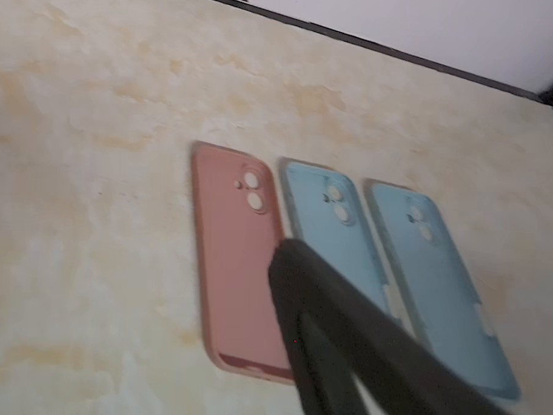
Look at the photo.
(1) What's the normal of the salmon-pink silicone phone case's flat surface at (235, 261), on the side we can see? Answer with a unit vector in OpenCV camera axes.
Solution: [0.61, -0.37, -0.70]
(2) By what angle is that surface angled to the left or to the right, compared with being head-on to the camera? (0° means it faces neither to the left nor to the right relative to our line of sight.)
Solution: right by 36°
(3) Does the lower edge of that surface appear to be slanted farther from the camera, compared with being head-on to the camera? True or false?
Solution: false
